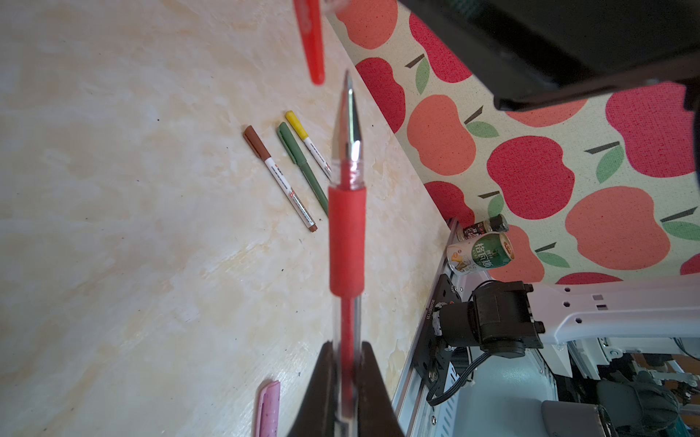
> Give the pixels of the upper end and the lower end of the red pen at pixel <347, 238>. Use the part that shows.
<347, 71> and <347, 427>
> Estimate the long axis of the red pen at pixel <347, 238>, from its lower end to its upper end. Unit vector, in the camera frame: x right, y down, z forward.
[0.00, -0.96, -0.26]
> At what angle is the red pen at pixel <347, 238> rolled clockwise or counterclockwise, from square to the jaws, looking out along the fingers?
0 deg
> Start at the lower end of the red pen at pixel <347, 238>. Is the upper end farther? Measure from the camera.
No
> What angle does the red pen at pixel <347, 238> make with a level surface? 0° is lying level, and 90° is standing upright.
30 deg
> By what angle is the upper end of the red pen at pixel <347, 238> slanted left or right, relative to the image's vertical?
0 deg
